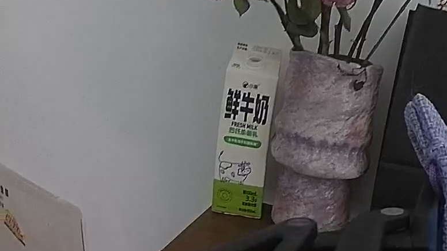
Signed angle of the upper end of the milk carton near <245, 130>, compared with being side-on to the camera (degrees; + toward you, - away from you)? 12
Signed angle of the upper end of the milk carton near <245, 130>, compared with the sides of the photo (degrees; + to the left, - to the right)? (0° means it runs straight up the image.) -7
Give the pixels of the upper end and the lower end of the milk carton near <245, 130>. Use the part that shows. <258, 45> and <236, 215>
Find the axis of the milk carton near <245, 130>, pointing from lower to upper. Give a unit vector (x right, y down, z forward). (0.13, -0.97, -0.20)
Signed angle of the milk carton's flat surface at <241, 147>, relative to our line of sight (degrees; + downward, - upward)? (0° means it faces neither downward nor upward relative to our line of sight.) 14
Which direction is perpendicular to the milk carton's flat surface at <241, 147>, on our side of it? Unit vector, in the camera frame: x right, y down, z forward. (-0.16, 0.19, -0.97)
